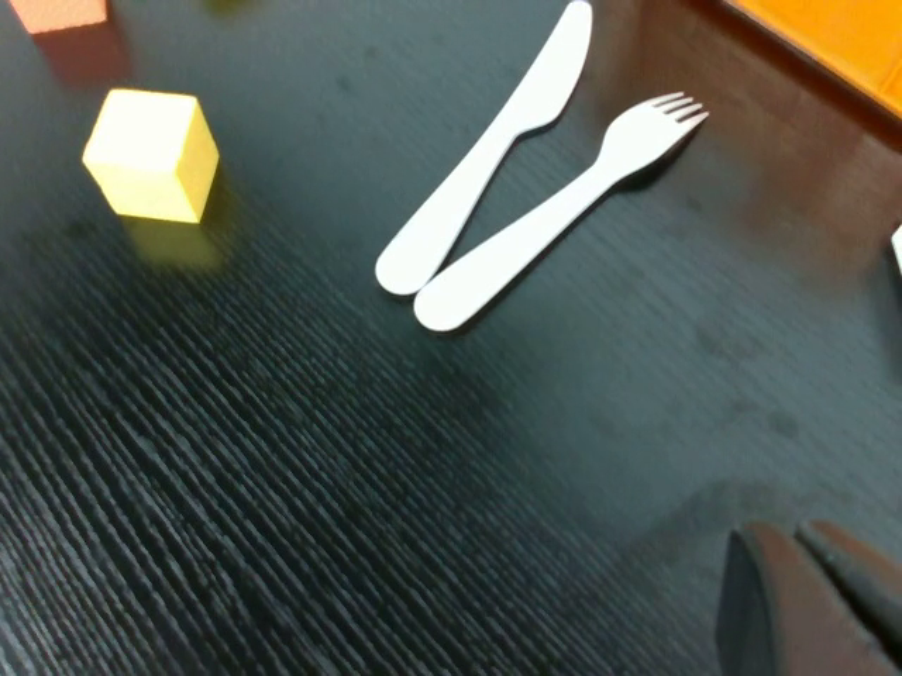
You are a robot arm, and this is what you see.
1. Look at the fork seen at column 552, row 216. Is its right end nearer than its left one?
No
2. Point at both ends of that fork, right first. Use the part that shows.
column 695, row 96 and column 422, row 325
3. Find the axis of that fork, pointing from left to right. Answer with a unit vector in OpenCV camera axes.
[0.73, -0.62, 0.29]
